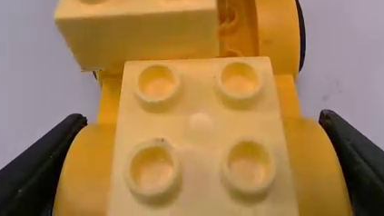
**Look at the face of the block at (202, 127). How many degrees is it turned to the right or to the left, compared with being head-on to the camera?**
To the left by 1 degree

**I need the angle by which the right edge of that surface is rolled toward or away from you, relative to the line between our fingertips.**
Toward me by 1 degree

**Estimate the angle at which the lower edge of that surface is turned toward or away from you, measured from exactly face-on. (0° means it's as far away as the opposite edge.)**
Toward me by 22 degrees

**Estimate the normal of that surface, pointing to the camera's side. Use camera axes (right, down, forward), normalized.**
[-0.04, -0.42, -0.91]

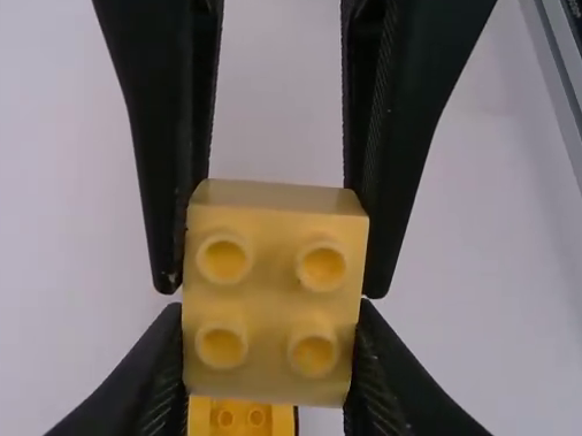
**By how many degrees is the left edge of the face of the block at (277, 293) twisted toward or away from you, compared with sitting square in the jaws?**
Away from me by 3 degrees

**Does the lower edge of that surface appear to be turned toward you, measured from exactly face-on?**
No

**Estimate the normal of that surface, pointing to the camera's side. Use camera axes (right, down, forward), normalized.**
[-0.01, 0.29, -0.96]

